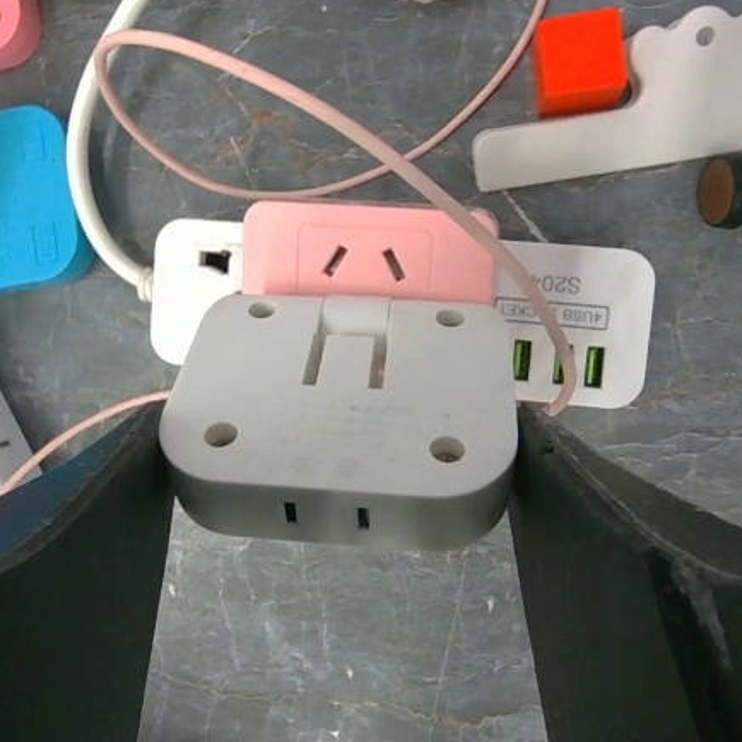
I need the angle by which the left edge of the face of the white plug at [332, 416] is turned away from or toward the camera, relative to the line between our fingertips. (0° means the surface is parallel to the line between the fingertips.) Away from the camera by 2 degrees.
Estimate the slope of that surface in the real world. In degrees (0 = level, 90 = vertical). 50 degrees.
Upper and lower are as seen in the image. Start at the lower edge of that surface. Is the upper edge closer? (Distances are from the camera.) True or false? False.
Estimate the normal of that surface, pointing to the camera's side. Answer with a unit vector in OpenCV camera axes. [-0.02, -0.72, -0.70]
